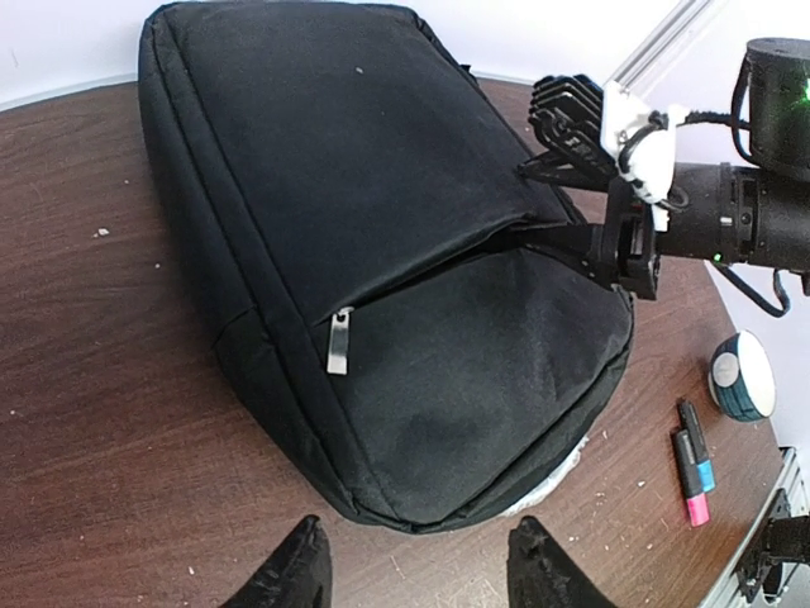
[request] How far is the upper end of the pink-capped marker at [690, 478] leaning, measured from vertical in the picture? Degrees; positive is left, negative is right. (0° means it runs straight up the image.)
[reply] 13
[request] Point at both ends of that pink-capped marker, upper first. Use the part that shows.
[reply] [678, 432] and [700, 525]
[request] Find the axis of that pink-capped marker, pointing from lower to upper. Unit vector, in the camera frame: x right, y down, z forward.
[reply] x=-0.19, y=-0.90, z=0.40
